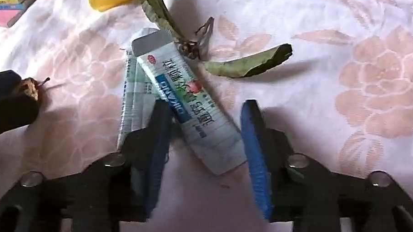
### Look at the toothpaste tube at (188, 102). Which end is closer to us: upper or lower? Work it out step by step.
Ends: upper (145, 33); lower (233, 169)
Axis, lower to upper (right, down, forward): [-0.53, -0.81, 0.25]
Result: Lower.

